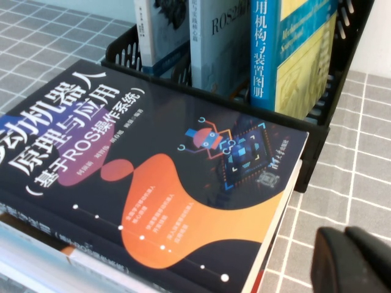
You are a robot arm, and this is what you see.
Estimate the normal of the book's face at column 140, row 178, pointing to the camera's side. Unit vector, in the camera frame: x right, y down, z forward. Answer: x=-0.01, y=-0.69, z=-0.72
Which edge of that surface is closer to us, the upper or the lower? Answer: lower
